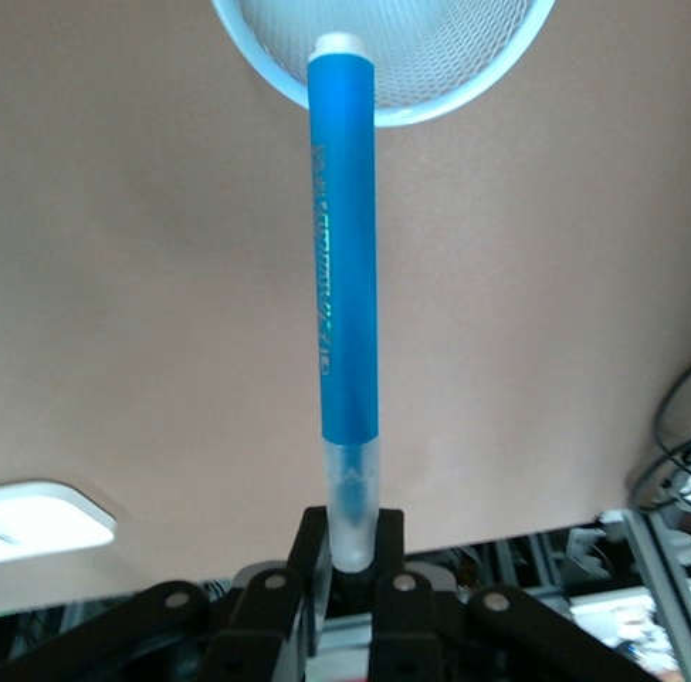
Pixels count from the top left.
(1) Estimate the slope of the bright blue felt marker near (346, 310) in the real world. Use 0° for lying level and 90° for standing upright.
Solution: 34 degrees
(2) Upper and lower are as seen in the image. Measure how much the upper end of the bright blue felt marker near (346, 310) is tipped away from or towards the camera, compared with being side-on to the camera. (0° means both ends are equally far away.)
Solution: 16 degrees towards the camera
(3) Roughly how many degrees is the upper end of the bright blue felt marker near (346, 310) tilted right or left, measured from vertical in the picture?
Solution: 1 degree left
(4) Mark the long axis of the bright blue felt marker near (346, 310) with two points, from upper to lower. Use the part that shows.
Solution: (340, 33) and (353, 572)
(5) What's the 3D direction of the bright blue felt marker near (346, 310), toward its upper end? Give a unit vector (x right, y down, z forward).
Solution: x=-0.02, y=-0.96, z=-0.28
